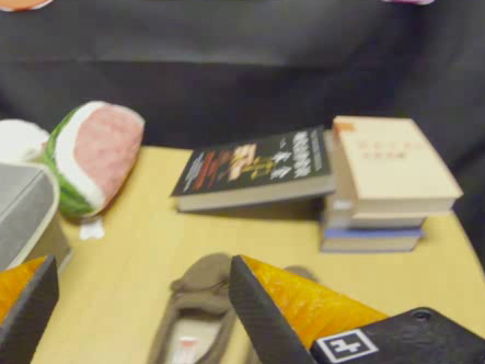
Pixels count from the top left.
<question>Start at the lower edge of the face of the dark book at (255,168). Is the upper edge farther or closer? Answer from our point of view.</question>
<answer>farther</answer>
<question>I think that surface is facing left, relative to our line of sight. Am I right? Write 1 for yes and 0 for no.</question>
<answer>1</answer>
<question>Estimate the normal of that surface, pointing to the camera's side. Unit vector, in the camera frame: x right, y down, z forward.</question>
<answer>x=-0.28, y=-0.77, z=-0.57</answer>
